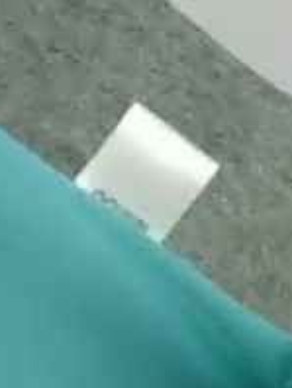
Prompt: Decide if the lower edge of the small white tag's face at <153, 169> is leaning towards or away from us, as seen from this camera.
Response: Towards us.

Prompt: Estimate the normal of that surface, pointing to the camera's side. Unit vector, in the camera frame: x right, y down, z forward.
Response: x=0.42, y=-0.46, z=-0.78

